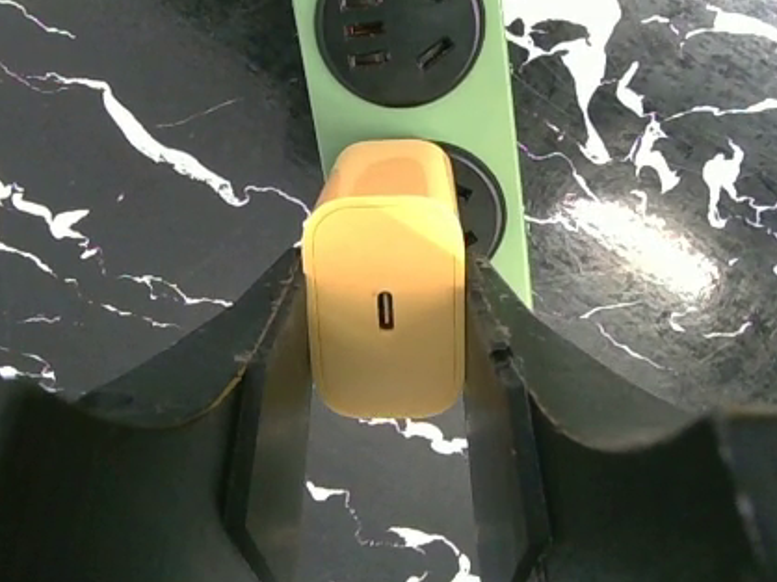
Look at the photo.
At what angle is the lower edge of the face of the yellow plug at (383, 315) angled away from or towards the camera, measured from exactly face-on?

29° away

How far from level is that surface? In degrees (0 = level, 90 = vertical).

1°

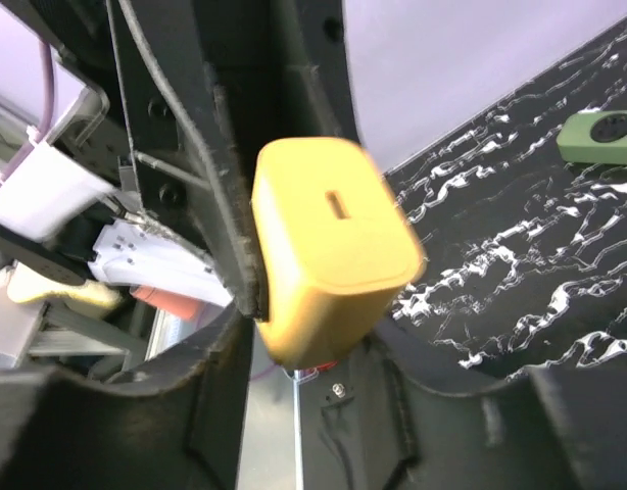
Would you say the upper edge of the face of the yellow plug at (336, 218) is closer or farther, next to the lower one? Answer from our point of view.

farther

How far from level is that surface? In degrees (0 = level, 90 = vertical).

45°

